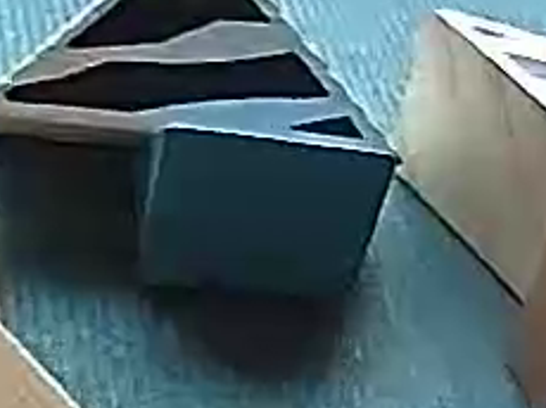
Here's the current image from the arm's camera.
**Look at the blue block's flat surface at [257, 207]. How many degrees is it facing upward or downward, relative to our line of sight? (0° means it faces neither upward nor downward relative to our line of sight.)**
40° down

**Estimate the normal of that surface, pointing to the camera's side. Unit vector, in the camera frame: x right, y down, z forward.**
x=0.08, y=0.64, z=-0.77

